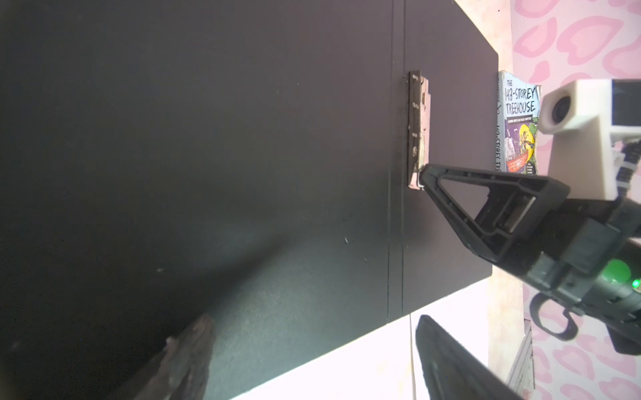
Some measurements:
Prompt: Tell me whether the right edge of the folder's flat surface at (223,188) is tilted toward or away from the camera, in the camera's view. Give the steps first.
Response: Normal (right, down, forward): x=0.64, y=-0.01, z=-0.77
Result: away from the camera

